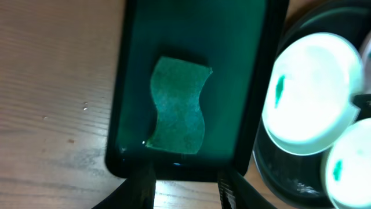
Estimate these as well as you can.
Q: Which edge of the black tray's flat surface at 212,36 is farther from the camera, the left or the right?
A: Right.
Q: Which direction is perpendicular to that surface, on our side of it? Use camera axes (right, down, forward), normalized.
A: x=0.21, y=0.17, z=-0.96
